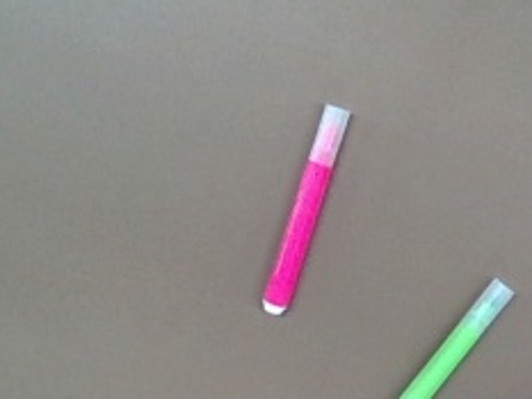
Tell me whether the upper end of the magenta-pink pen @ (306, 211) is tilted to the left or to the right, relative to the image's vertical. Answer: right
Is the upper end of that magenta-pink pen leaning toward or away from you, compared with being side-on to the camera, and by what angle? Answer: toward by 7 degrees
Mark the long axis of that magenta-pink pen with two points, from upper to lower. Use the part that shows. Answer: (339, 107) and (273, 314)
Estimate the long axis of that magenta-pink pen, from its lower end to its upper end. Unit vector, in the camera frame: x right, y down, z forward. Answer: (0.30, -0.95, -0.13)
